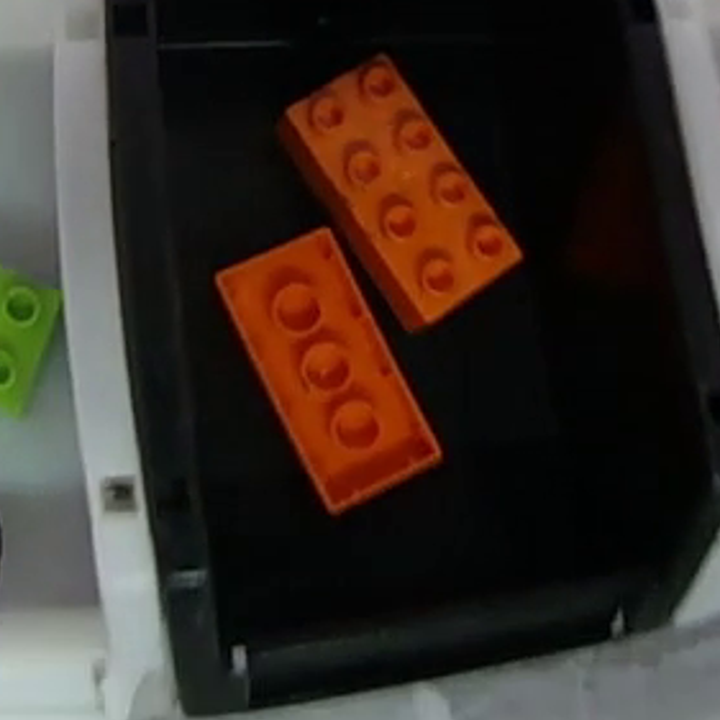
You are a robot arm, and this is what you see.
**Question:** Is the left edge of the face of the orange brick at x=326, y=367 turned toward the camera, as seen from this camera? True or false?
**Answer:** true

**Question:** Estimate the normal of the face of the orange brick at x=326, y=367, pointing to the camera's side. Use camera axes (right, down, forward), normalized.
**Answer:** [0.24, -0.04, -0.97]

